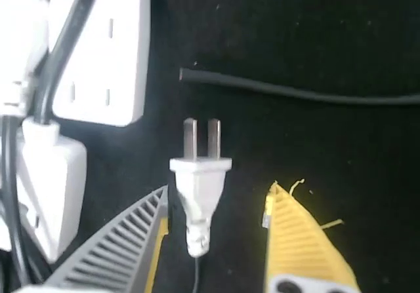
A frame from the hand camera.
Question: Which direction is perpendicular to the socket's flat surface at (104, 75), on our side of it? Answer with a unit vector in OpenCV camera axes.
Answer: (0.06, 0.26, -0.96)

